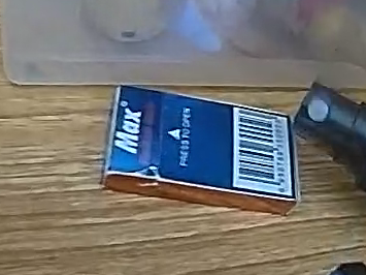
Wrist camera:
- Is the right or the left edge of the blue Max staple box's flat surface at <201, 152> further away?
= The right edge
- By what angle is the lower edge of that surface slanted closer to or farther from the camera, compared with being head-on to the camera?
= 35 degrees closer to the camera
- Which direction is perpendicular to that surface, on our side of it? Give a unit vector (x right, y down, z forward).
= (0.23, -0.58, -0.79)
